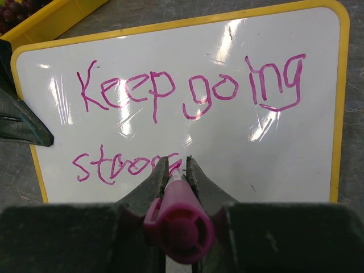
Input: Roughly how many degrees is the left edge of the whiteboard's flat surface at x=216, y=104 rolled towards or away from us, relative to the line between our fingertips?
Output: 15 degrees away.
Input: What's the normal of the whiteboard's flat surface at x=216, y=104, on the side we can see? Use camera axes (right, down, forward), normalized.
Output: (-0.24, 0.16, -0.96)
